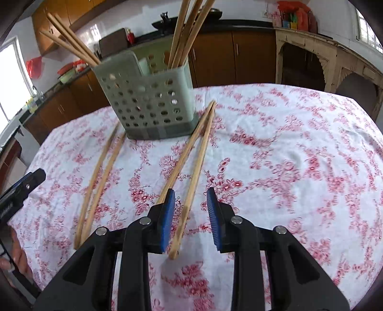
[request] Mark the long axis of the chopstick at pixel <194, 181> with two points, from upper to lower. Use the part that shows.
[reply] <215, 101> and <171, 259>
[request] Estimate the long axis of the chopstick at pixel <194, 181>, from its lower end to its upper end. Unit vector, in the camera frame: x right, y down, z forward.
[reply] x=0.25, y=-0.77, z=0.59
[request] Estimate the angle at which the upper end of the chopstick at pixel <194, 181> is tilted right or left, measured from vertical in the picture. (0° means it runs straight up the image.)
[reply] 16 degrees right.
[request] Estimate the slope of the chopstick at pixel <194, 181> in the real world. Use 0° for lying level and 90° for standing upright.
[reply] 1 degree.
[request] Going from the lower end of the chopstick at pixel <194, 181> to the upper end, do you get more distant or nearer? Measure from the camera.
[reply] More distant.
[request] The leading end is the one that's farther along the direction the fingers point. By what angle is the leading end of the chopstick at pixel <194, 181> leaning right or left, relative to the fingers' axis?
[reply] 18 degrees right.
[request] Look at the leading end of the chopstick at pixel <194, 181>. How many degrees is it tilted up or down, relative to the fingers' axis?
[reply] 38 degrees up.
